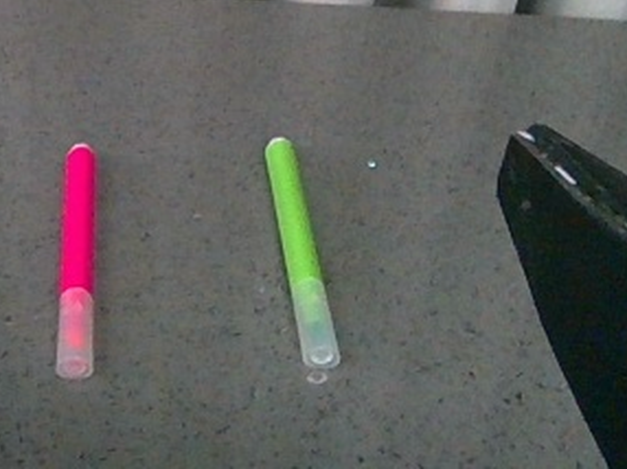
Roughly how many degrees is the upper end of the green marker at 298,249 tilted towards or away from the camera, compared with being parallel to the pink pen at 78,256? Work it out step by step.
Ends: upper 276,138; lower 322,368
Axis, lower to upper (right, down, forward): x=-0.14, y=-0.75, z=0.65
Other ends: upper 83,143; lower 72,378
Other axis, lower to upper: x=-0.16, y=-0.74, z=0.65
Result: 0°
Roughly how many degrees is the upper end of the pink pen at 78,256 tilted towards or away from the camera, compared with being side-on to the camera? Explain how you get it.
Ends: upper 83,143; lower 72,378
Axis, lower to upper (right, down, forward): x=-0.16, y=-0.74, z=0.65
Result: away by 41°
